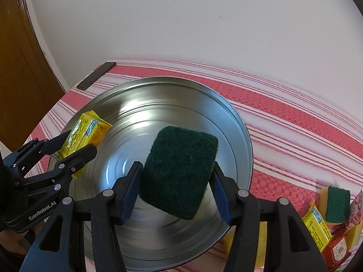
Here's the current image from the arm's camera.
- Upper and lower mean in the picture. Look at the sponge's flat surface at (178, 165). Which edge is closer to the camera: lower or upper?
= The lower edge.
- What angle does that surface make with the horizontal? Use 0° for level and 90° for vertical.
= 13°.
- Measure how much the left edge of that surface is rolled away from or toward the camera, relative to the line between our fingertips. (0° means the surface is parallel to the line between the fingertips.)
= Away from the camera by 14°.
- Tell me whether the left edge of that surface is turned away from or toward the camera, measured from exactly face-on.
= Away from the camera.
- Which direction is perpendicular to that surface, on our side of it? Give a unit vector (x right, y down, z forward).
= [-0.19, -0.38, -0.91]
